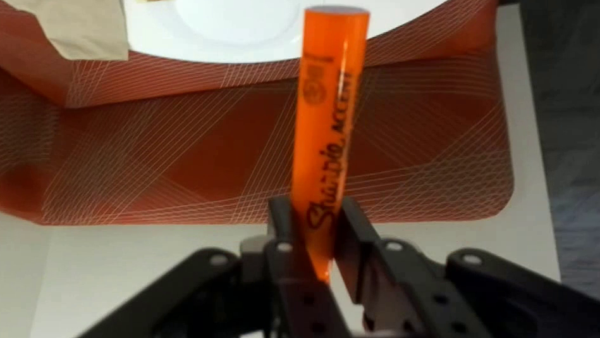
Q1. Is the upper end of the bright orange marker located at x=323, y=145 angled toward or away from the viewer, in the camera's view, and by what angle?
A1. 21° toward

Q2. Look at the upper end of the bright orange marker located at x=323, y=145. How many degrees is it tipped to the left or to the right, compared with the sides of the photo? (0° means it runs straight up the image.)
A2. 5° right

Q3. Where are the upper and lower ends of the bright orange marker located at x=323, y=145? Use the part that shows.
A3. x=336, y=6 and x=311, y=278

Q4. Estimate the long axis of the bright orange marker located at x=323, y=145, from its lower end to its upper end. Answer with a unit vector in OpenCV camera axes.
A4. [0.06, -0.92, -0.39]

